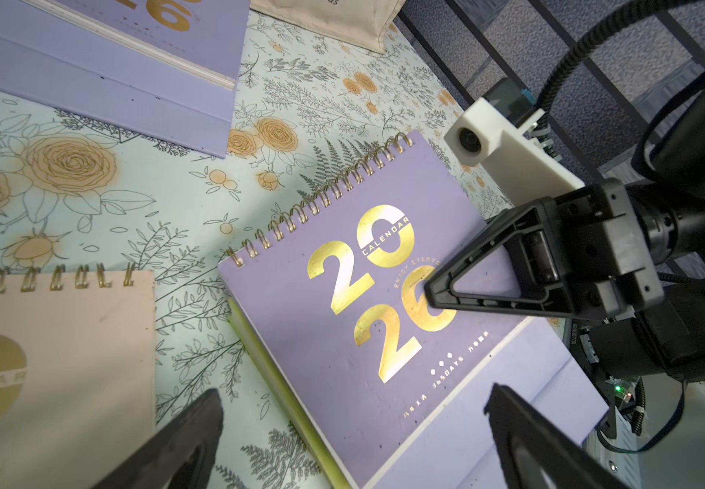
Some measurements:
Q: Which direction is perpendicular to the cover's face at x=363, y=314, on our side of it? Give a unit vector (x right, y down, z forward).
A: (0.19, -0.18, -0.97)
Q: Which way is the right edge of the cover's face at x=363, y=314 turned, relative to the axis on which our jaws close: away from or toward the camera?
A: Away.
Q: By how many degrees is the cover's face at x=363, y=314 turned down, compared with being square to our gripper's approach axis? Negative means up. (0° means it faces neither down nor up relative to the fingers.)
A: -38
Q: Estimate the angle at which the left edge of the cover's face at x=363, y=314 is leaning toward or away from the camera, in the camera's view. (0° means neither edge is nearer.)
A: Toward by 13 degrees.
